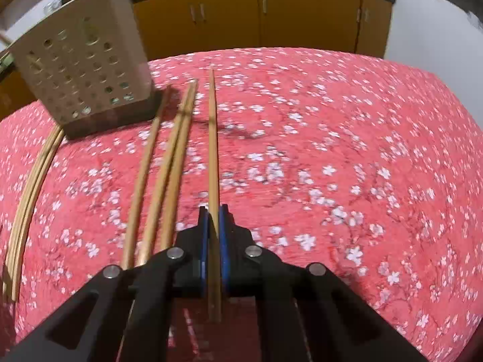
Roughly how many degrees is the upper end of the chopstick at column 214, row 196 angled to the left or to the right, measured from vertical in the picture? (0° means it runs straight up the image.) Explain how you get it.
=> Ends: upper column 212, row 68; lower column 215, row 322
Result: 1 degree left
